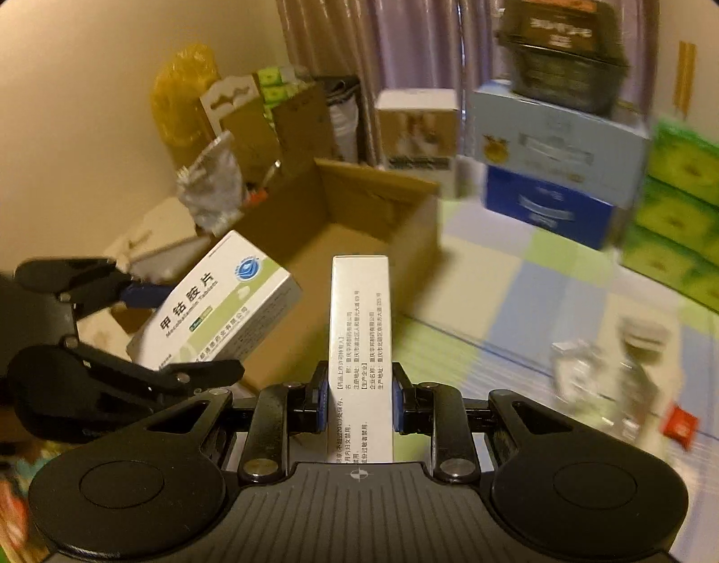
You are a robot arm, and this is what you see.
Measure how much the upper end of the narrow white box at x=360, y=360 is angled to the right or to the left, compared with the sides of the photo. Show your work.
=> Ends: upper x=360, y=255; lower x=361, y=463
Result: 0 deg
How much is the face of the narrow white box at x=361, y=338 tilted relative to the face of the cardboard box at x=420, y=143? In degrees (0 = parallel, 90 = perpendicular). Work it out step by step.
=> Normal (right, down, forward): [-0.03, -0.43, -0.90]
Other normal: [-0.21, 0.73, -0.65]
Result: 73 deg
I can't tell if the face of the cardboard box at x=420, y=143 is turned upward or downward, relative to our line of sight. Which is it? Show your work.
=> Normal (right, down, forward): [-0.21, 0.73, -0.65]
Result: down
